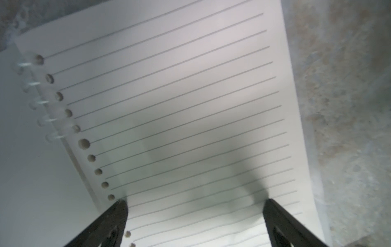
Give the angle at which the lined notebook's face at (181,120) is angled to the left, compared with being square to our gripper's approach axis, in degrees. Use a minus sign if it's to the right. 2
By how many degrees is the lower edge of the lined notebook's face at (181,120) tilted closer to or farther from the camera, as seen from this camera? 11° farther.
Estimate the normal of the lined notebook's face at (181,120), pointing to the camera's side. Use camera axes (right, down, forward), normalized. x=-0.03, y=0.21, z=-0.98
